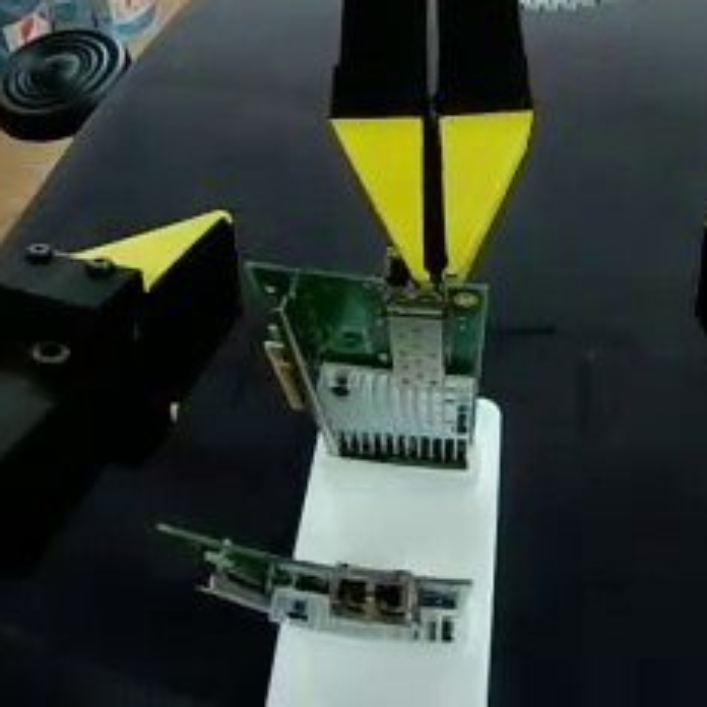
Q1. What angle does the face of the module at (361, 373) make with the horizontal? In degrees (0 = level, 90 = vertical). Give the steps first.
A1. Normal (right, down, forward): [-0.18, 0.83, -0.53]
Up: [-0.10, -0.46, -0.88]
Result: 83°.

